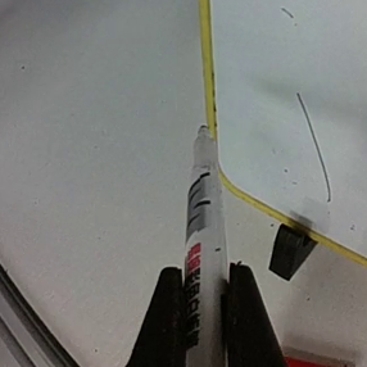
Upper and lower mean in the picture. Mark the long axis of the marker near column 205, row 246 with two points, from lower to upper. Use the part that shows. column 203, row 366 and column 206, row 126
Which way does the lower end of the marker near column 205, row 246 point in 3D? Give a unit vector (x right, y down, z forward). x=-0.05, y=0.54, z=-0.84
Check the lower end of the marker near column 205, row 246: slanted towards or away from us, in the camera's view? towards us
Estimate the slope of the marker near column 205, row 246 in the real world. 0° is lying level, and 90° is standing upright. 34°
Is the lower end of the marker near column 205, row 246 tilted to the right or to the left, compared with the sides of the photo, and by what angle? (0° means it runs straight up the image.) to the left by 1°
